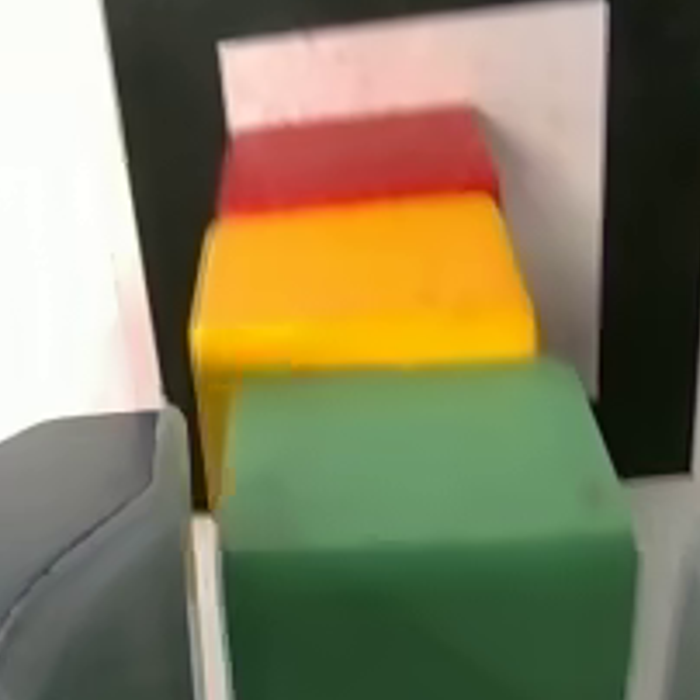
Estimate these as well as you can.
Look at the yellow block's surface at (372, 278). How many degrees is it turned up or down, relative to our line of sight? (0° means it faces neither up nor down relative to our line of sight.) Up by 67°
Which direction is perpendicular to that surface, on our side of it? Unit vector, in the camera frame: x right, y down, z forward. (-0.07, -0.90, -0.43)
